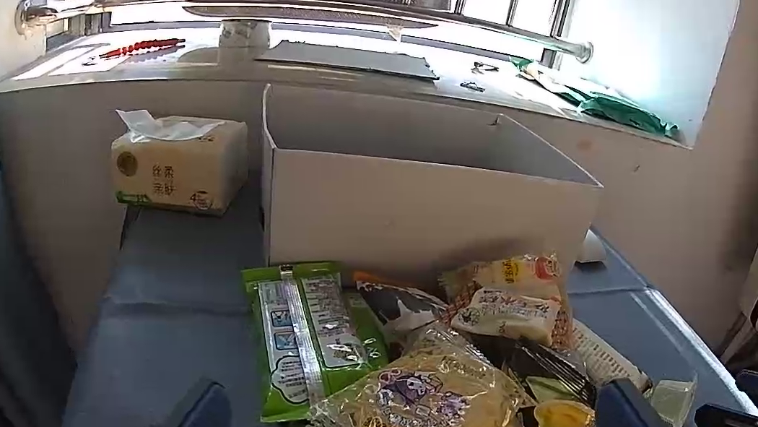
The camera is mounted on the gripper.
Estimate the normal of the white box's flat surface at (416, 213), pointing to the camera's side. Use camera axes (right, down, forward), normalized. x=0.13, y=0.49, z=-0.86
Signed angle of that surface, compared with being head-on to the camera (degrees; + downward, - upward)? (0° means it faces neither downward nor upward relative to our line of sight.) 30
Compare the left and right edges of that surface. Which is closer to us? The left edge.
